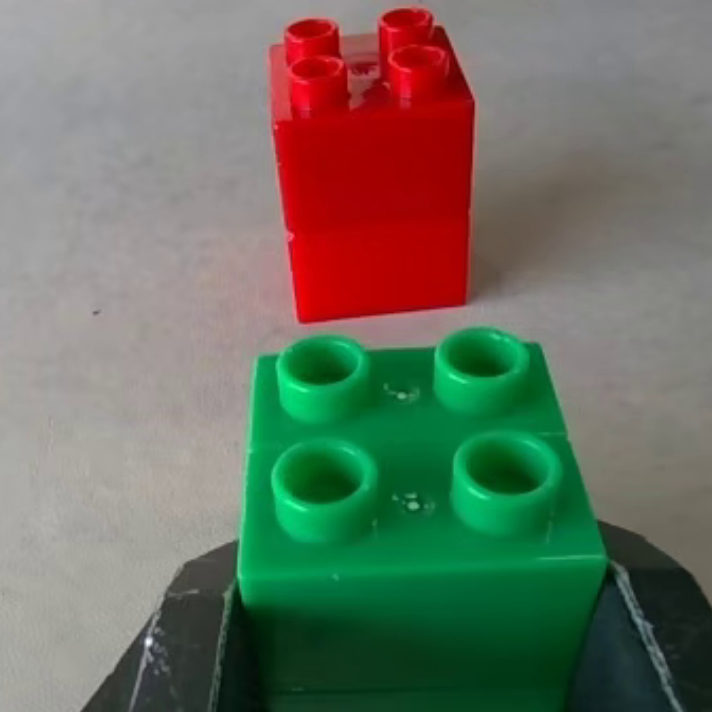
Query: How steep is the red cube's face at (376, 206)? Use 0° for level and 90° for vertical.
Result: 84 deg.
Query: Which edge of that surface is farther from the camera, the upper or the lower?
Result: Lower.
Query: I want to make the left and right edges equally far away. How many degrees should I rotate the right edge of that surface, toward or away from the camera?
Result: Turn it toward the camera by 5 deg.
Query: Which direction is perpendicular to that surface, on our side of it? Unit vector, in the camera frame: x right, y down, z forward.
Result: x=0.06, y=0.56, z=-0.82
